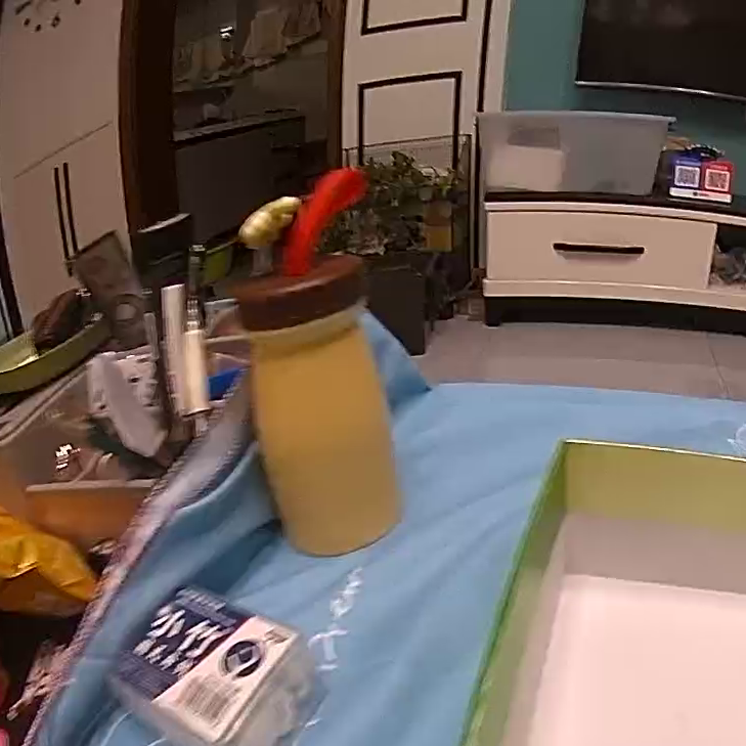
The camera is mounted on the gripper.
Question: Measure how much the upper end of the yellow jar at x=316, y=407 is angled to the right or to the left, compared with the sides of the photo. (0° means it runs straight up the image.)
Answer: left by 9 degrees

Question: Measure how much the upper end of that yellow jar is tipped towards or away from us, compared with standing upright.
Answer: away by 3 degrees

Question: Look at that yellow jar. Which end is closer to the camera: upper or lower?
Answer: upper

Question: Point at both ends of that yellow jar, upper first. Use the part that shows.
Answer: x=299, y=263 and x=345, y=551

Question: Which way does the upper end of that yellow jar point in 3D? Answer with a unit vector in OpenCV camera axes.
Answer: x=-0.13, y=-0.93, z=-0.33

